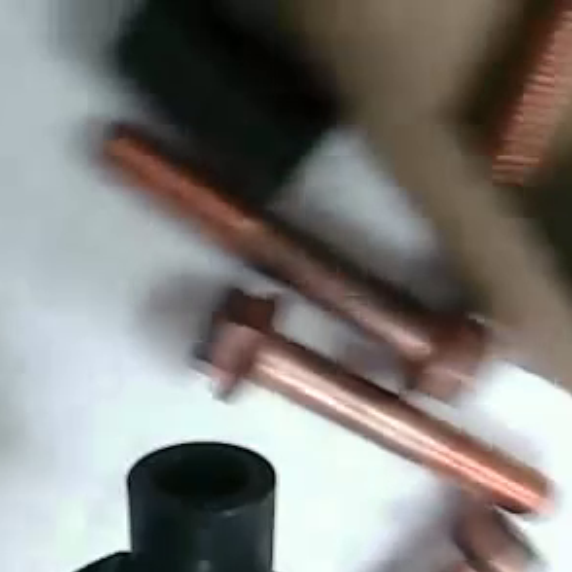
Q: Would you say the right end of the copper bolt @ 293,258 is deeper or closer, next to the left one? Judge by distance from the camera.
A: Deeper
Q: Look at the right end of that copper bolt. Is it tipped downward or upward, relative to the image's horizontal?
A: Downward
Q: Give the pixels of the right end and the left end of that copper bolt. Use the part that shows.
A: 477,370 and 104,142
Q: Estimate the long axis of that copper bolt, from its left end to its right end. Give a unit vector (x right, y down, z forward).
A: [0.85, 0.51, 0.16]
